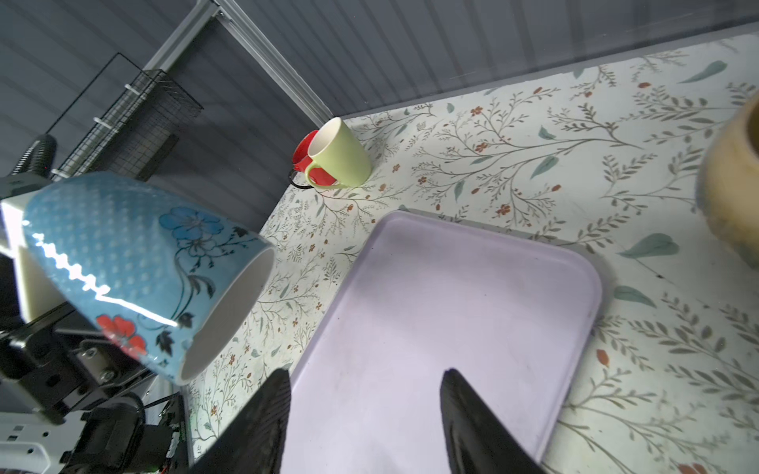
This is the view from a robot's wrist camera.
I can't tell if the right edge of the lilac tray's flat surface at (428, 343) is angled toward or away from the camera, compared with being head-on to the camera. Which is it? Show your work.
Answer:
Normal (right, down, forward): [-0.60, -0.49, -0.64]
Result: toward the camera
